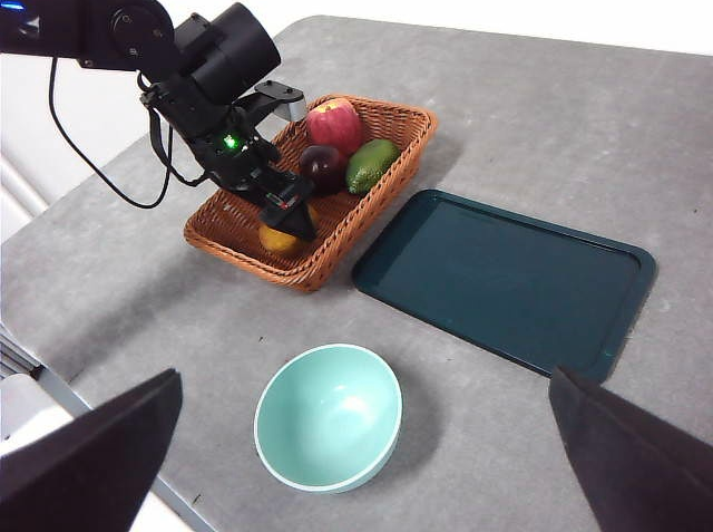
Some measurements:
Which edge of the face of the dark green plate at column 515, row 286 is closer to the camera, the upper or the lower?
lower
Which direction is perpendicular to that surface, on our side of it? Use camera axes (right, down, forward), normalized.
(-0.23, -0.63, -0.74)
